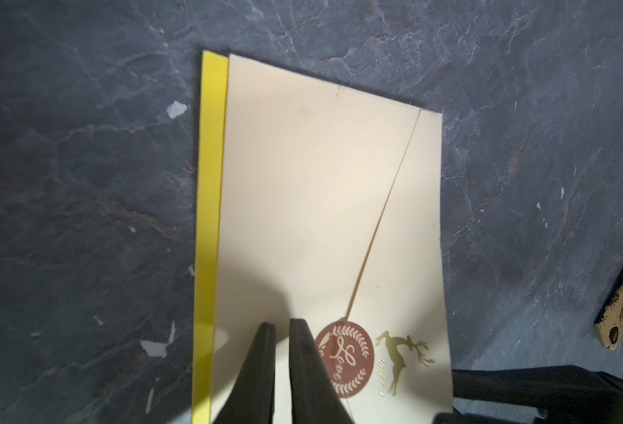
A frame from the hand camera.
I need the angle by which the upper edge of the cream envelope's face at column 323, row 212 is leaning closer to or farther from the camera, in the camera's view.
6° closer to the camera
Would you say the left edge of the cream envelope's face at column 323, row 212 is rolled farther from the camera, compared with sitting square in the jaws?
no
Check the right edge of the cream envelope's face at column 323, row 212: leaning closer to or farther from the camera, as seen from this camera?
farther from the camera
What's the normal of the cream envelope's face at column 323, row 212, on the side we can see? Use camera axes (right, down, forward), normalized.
x=0.52, y=0.08, z=-0.85
